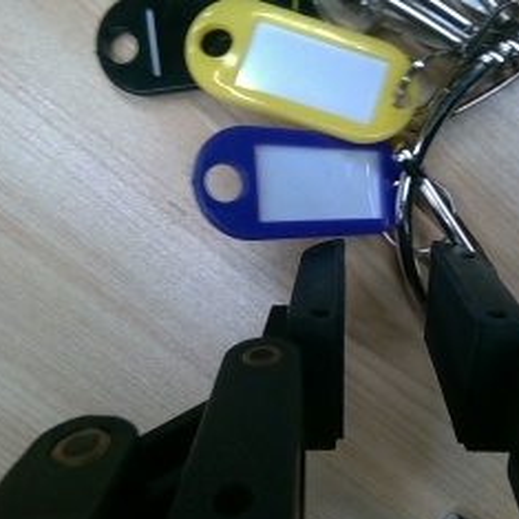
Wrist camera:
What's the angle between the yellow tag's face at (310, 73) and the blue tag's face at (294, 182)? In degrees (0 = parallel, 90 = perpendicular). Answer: 6 degrees
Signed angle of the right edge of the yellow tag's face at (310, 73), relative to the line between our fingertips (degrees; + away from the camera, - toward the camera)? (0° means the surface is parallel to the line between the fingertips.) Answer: 3
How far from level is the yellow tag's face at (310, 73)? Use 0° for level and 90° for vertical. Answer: 2 degrees
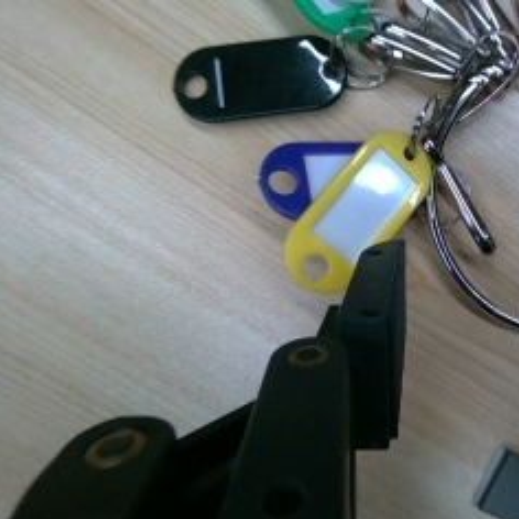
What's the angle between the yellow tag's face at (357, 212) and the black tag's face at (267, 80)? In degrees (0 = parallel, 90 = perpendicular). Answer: 1 degree
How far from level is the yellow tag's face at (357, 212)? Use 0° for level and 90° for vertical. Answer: 2 degrees
